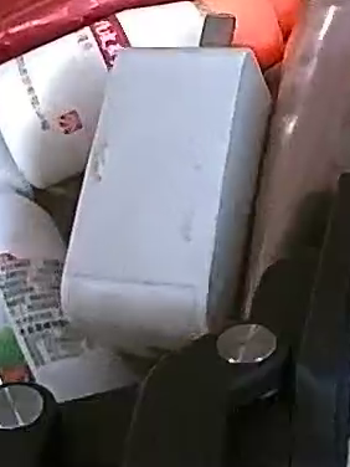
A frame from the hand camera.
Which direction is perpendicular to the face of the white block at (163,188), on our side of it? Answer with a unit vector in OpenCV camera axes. x=-0.34, y=-0.30, z=-0.89
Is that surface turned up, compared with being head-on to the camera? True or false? true
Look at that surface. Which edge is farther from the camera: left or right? the left edge
